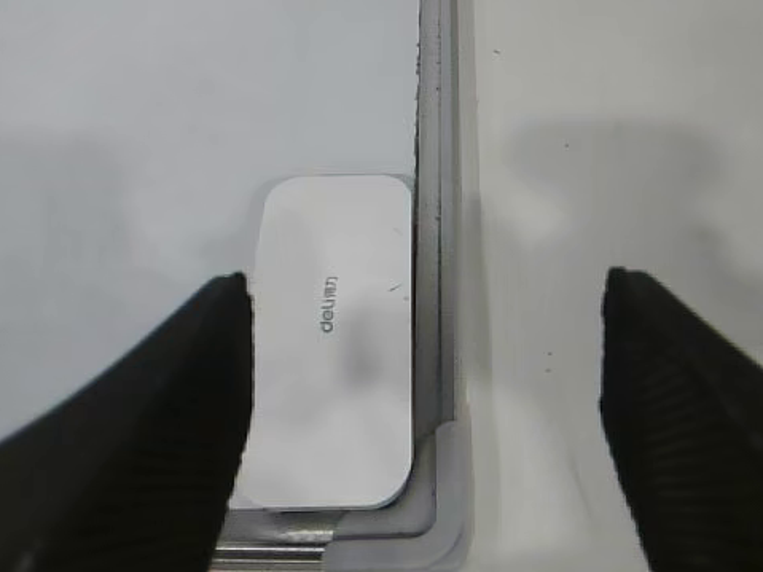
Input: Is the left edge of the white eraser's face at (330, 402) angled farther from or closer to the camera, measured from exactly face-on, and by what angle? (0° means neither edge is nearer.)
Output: Farther from the camera by 8 degrees.
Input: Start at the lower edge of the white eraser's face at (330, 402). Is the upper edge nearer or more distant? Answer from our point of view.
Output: More distant.
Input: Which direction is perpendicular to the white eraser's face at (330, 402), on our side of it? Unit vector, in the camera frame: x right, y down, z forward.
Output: [-0.08, -0.42, -0.91]
